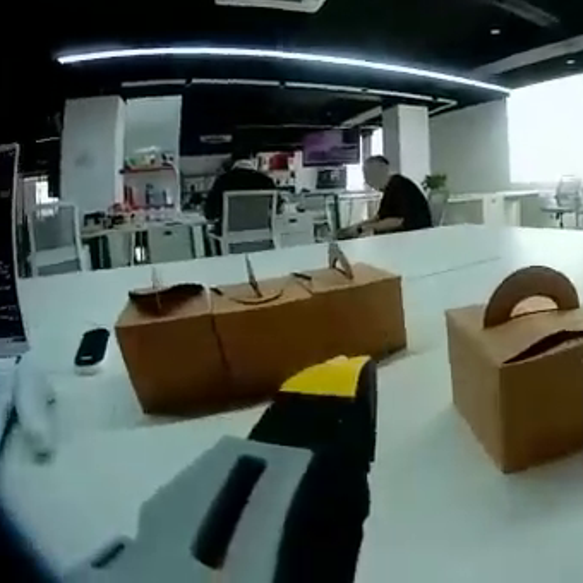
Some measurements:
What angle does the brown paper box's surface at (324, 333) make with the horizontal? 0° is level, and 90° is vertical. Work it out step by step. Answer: Normal (right, down, forward): [0.31, 0.20, -0.93]
Up: [-0.13, -0.96, -0.26]
Result: 90 deg.
